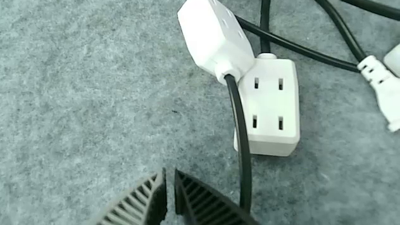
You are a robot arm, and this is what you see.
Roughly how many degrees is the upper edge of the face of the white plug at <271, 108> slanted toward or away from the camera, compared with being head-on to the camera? away from the camera by 23°
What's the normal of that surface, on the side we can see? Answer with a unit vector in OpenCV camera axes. x=-0.12, y=-0.38, z=-0.92
